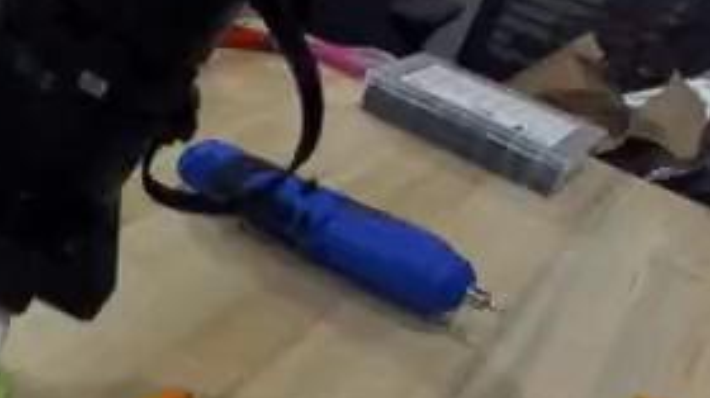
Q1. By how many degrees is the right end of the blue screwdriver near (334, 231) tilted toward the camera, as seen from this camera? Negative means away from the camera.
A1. 19

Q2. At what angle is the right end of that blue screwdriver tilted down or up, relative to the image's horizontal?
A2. 28 degrees down

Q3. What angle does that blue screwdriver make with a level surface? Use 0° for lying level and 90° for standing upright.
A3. 0 degrees

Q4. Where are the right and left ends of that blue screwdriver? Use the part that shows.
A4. (488, 313) and (183, 150)

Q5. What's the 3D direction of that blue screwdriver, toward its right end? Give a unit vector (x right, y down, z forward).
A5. (0.84, 0.44, -0.31)

